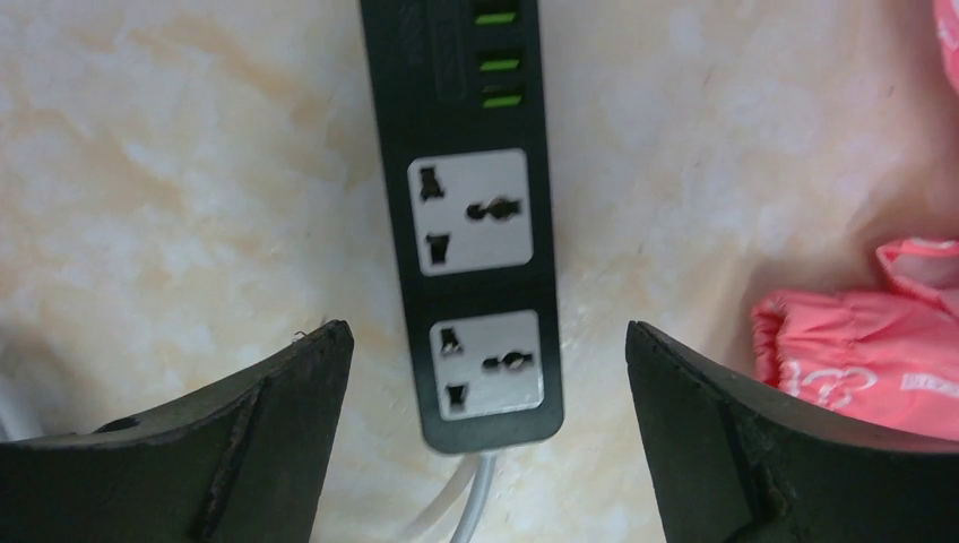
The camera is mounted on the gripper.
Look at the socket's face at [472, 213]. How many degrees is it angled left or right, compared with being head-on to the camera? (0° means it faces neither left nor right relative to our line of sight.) Right by 4 deg.
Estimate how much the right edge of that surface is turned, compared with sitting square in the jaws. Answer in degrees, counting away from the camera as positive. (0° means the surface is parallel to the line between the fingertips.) 6
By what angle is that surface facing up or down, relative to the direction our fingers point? Up by 36 deg.
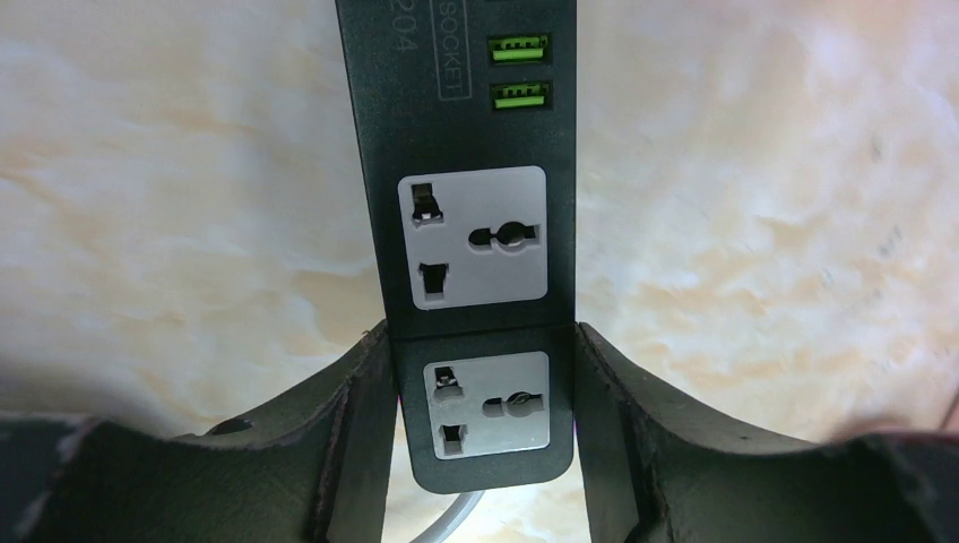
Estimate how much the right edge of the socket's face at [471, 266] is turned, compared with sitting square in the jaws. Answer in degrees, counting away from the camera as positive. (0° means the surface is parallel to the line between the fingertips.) 5
